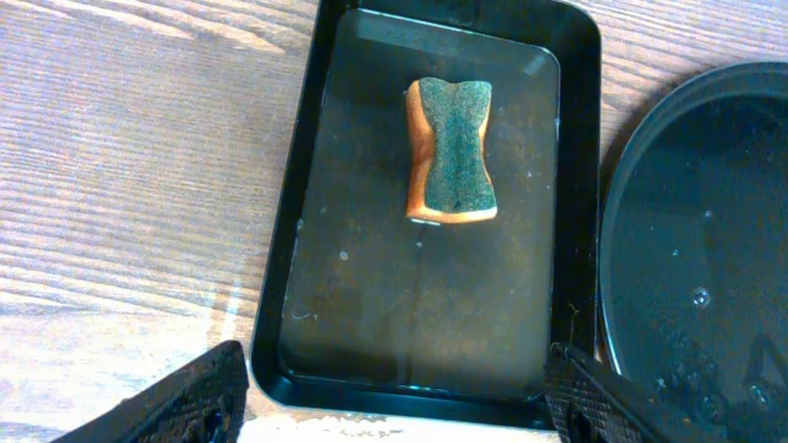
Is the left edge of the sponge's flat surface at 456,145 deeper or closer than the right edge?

closer

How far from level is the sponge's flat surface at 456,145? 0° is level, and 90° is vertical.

4 degrees

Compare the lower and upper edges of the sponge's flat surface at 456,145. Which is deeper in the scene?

upper

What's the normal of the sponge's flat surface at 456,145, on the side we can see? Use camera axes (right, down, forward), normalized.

(0.08, -0.15, -0.98)

